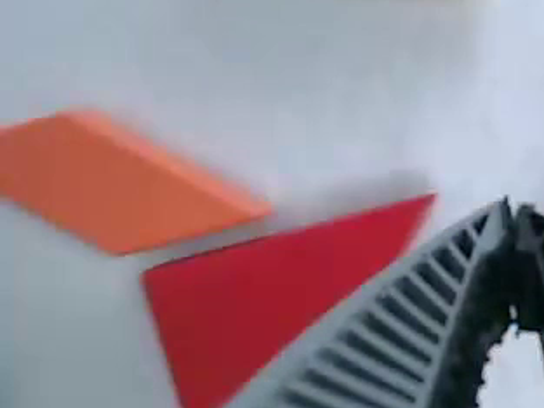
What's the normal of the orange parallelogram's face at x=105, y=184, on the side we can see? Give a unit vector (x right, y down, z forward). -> [-0.33, 0.13, -0.93]
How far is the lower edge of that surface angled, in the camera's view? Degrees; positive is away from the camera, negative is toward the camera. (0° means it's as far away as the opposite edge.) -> 7
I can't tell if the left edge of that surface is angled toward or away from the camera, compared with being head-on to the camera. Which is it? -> Away from the camera.
